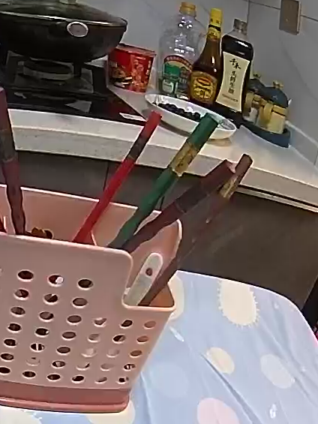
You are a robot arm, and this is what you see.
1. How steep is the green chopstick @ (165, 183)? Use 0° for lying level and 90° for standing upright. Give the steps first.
Ends: upper (214, 115); lower (112, 249)
Axis, lower to upper (right, down, forward): x=0.63, y=-0.72, z=-0.28
Up: x=0.30, y=-0.87, z=-0.38
Result: 68 degrees.
